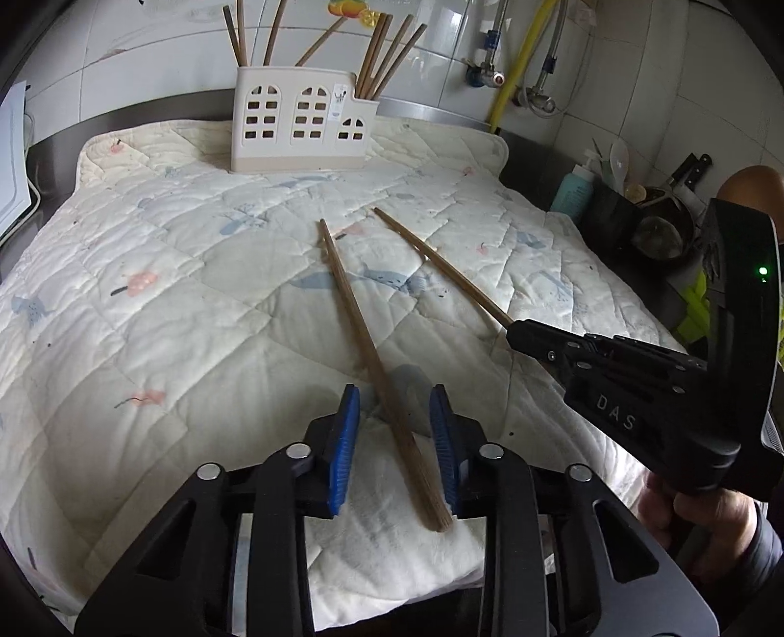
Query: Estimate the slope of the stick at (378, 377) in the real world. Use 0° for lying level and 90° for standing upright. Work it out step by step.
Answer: Ends: upper (320, 219); lower (443, 530)
Axis, lower to upper (right, down, forward): x=-0.34, y=-0.70, z=0.63
Up: x=0.21, y=-0.71, z=-0.67
Result: 0 degrees
